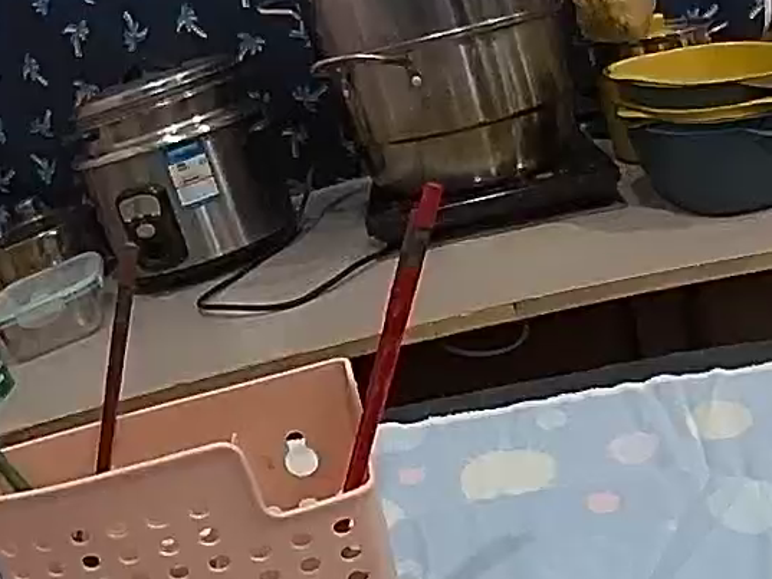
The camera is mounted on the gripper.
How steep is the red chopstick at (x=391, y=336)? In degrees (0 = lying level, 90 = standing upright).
56 degrees.

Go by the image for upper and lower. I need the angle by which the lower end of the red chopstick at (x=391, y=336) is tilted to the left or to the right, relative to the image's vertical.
Left by 14 degrees.

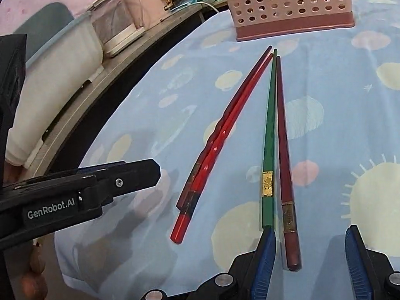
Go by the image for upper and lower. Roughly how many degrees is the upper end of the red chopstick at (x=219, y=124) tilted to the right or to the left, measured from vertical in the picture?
Right by 30 degrees.

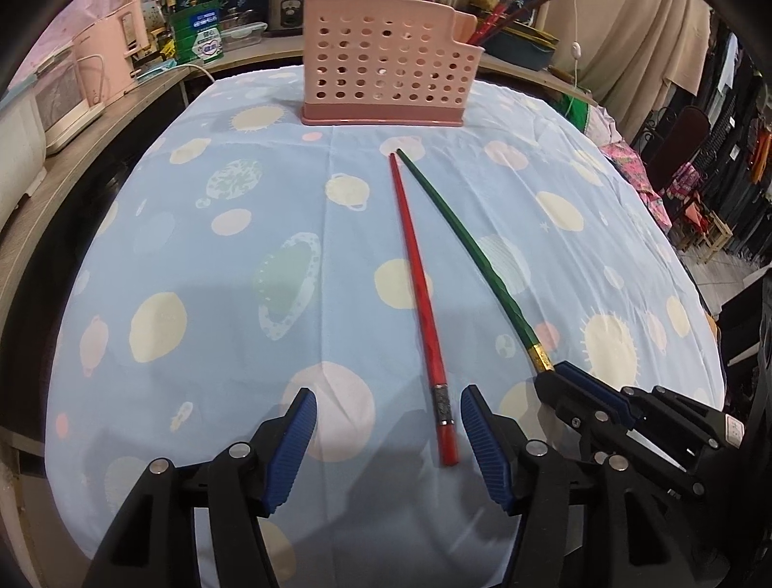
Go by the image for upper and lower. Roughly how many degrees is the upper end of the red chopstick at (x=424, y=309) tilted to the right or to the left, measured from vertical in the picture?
Left by 11 degrees.

